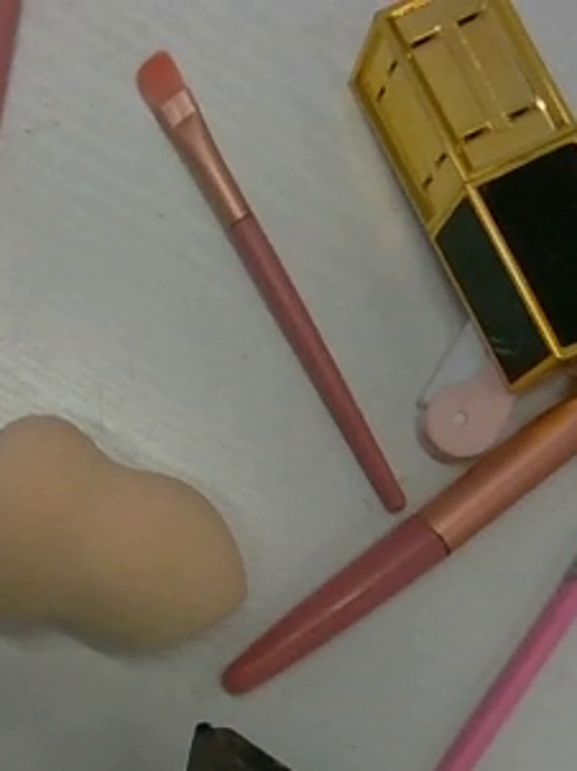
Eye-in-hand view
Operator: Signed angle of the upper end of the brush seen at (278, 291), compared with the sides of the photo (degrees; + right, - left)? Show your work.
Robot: Ends: upper (147, 61); lower (401, 509)
Result: -29
